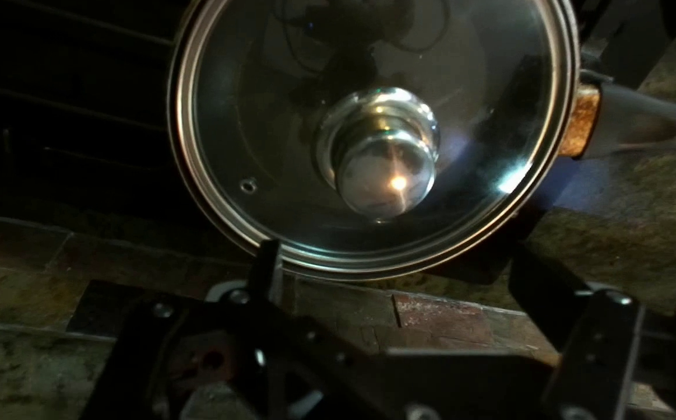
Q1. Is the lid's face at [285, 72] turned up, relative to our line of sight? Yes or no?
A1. no

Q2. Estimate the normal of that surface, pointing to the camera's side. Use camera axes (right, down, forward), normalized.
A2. x=0.10, y=0.58, z=-0.81

